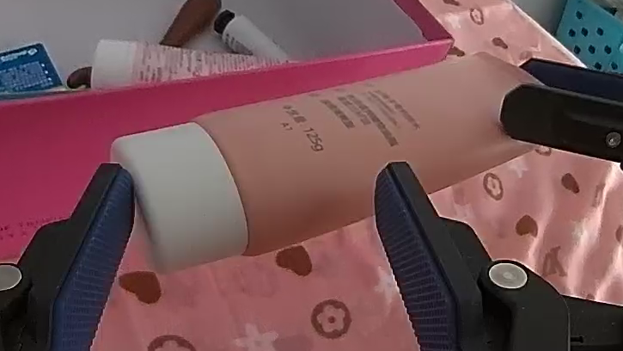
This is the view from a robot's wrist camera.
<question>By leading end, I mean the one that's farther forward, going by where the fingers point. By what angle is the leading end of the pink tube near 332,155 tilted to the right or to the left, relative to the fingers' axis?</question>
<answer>right by 62 degrees</answer>
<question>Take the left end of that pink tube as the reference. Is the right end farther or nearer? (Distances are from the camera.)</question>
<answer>farther</answer>
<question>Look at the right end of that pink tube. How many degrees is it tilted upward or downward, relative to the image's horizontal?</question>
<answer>up by 18 degrees</answer>
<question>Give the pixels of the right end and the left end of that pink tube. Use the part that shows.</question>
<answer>534,79 and 125,216</answer>
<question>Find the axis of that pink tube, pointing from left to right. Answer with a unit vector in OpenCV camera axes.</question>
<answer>x=0.83, y=-0.28, z=0.49</answer>
